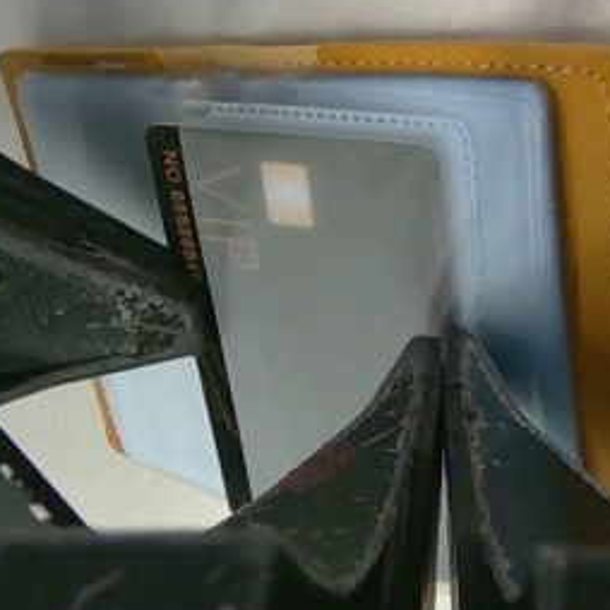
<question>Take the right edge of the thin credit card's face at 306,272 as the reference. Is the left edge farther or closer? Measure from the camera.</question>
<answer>Farther.</answer>
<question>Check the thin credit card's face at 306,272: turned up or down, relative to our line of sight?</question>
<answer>Down.</answer>
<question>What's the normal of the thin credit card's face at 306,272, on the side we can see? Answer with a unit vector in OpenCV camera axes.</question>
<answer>[-0.63, 0.41, -0.66]</answer>
